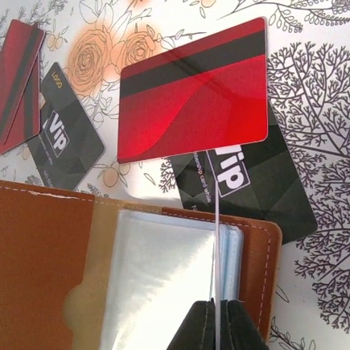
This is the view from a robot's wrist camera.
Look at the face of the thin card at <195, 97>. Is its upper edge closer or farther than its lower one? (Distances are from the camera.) farther
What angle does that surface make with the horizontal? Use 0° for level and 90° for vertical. 1°
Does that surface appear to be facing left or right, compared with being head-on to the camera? left
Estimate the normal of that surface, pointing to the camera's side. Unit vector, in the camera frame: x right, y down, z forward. [-0.62, -0.17, -0.77]
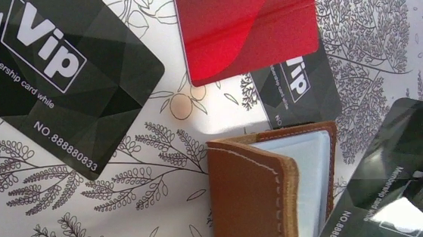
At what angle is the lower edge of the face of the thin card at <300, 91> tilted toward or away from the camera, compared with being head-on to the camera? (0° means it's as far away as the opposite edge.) 5° toward the camera
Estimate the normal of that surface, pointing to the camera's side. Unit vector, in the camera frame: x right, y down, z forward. [0.70, -0.01, -0.72]
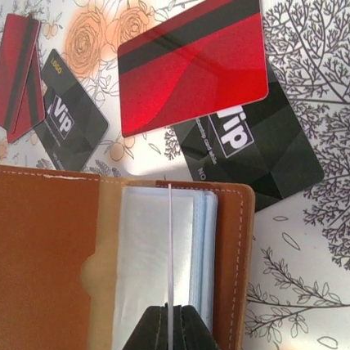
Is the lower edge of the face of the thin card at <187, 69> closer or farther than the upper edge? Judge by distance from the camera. closer
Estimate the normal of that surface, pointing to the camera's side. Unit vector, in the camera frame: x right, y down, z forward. [-0.60, -0.08, -0.79]
